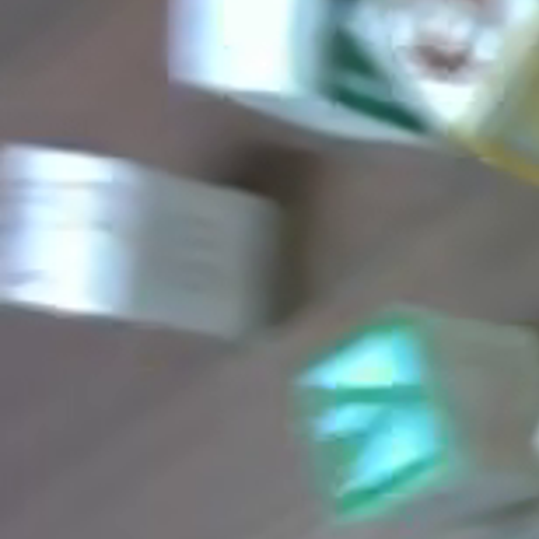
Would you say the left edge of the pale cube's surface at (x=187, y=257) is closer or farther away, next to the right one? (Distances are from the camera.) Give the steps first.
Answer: Normal (right, down, forward): [0.52, 0.10, -0.85]
Result: closer
